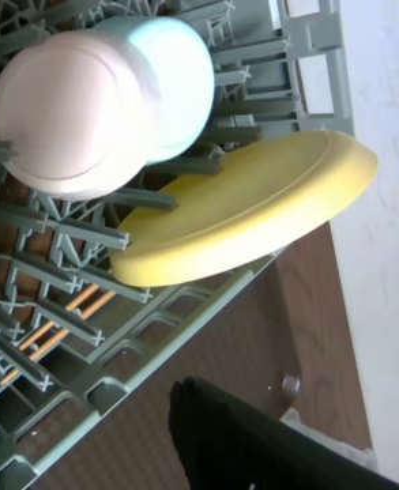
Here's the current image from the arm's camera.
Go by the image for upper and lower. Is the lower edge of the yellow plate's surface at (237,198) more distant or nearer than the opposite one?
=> Nearer.
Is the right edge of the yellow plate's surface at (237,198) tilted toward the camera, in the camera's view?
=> Yes.
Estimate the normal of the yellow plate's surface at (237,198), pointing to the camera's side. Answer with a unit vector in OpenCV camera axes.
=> [-0.42, -0.79, -0.46]
